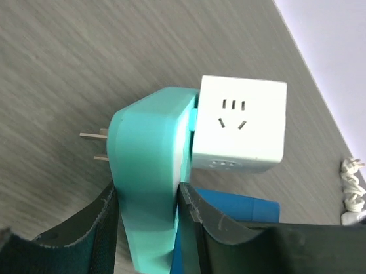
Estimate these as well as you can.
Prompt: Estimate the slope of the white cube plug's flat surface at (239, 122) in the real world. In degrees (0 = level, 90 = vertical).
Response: 41 degrees.

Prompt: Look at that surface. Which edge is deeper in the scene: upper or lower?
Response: The upper edge.

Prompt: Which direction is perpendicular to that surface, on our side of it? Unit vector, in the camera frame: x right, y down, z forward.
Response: (0.06, -0.30, -0.95)

